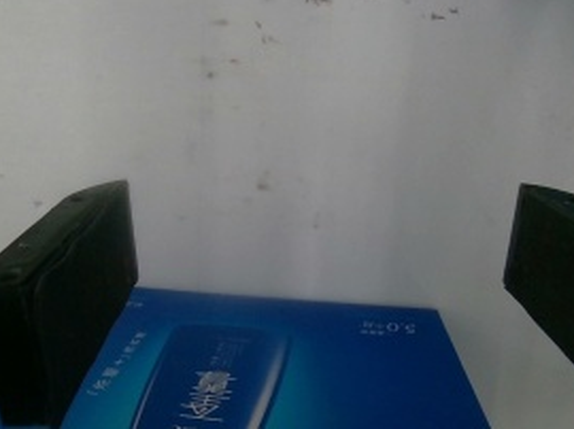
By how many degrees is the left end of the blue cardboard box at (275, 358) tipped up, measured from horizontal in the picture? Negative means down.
1
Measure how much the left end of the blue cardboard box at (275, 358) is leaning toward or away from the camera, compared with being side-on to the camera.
4° toward
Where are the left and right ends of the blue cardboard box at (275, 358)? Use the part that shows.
(74, 356) and (478, 360)
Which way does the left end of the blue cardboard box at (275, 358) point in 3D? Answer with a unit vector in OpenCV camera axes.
x=-1.00, y=-0.02, z=-0.07
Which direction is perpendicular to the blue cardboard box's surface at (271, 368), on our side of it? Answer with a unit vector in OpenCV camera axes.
x=0.04, y=-0.96, z=-0.28
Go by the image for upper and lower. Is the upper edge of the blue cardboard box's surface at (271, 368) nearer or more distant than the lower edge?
More distant
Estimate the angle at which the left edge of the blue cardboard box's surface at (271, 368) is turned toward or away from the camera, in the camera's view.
3° toward
